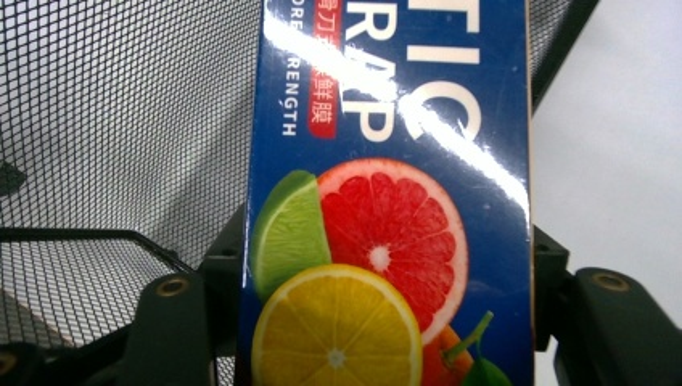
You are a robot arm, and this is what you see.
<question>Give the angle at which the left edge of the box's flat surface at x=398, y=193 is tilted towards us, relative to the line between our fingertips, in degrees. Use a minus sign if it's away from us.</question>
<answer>2</answer>
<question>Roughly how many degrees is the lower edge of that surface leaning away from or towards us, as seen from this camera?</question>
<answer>6° towards us.</answer>
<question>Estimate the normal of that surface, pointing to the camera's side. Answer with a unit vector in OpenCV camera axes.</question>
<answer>[0.04, -0.11, -0.99]</answer>
